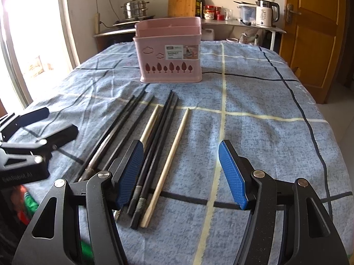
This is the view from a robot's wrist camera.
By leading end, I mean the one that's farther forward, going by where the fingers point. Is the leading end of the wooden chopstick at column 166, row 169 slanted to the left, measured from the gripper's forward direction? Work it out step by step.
Ends: upper column 188, row 108; lower column 143, row 227
Axis, lower to upper (right, down, forward): x=0.28, y=-0.72, z=0.63
Fingers: x=0.01, y=-0.43, z=0.90
Result: nope

